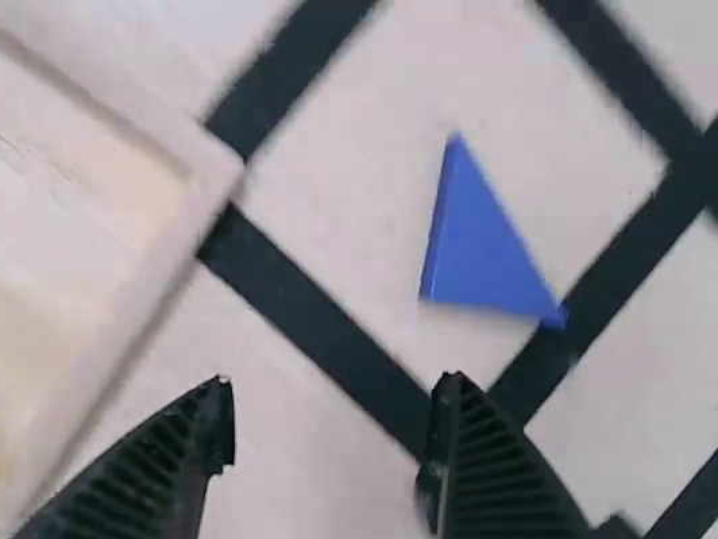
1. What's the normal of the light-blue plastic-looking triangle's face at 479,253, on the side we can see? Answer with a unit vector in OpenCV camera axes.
(0.25, 0.01, -0.97)
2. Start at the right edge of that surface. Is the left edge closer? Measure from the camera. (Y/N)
Y
